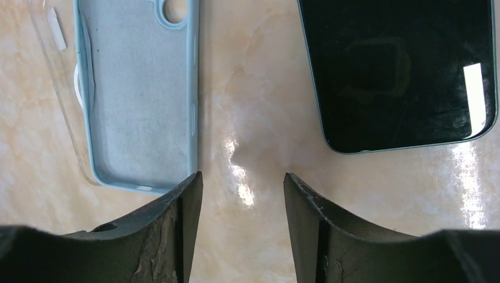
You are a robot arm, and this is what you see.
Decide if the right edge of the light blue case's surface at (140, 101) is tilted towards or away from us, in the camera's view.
Towards.
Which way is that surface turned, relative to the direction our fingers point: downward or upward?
Up.
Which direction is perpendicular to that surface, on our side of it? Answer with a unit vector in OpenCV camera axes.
[-0.34, 0.22, -0.92]
